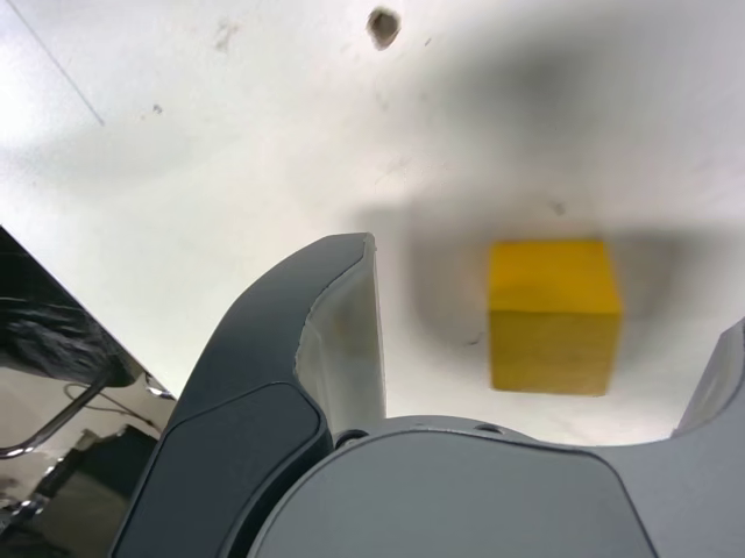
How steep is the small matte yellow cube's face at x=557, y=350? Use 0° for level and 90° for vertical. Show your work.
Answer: Normal (right, down, forward): (-0.24, 0.56, -0.79)
Up: (-0.22, 0.62, -0.75)
Result: 4 degrees
